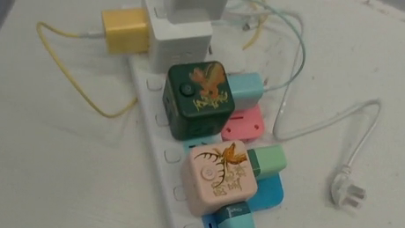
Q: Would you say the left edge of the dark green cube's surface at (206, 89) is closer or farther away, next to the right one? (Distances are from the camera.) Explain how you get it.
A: Normal (right, down, forward): (0.19, -0.43, -0.88)
Result: Closer.
